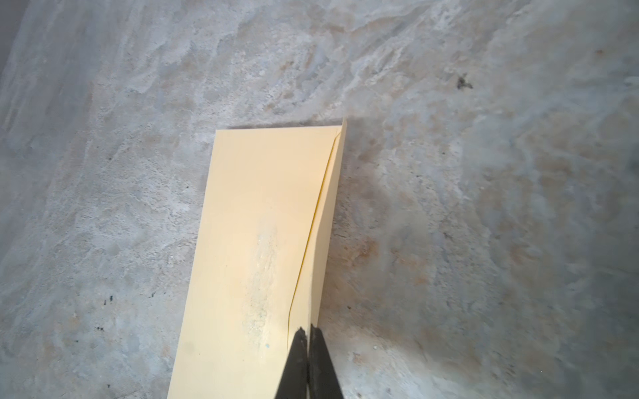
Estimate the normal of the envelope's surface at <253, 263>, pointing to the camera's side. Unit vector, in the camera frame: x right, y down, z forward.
x=-0.27, y=-0.20, z=-0.94
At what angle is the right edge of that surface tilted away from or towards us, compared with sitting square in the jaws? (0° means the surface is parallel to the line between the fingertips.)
19° towards
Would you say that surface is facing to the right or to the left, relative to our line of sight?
left
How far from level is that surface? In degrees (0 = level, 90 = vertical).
2°
